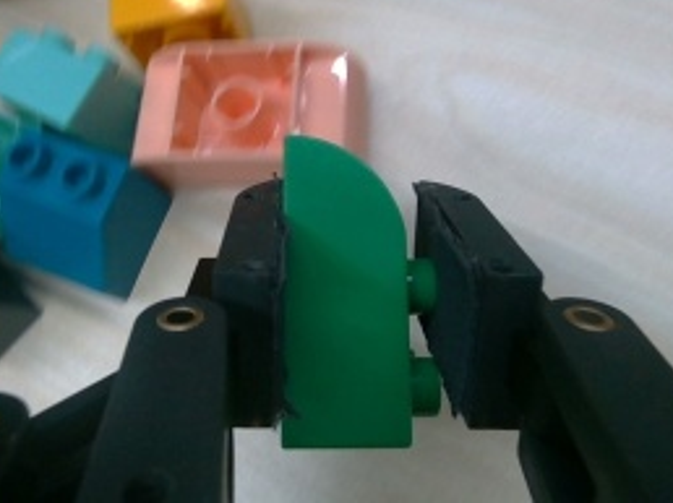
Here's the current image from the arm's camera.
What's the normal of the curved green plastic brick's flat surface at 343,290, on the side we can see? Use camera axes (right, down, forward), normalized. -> (0.08, -0.23, -0.97)
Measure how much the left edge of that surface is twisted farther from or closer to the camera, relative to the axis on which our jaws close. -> 1° closer
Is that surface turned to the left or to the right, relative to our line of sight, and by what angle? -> 6° right
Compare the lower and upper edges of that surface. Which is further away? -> upper
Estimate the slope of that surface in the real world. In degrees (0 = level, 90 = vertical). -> 11°
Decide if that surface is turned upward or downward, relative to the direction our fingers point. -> up
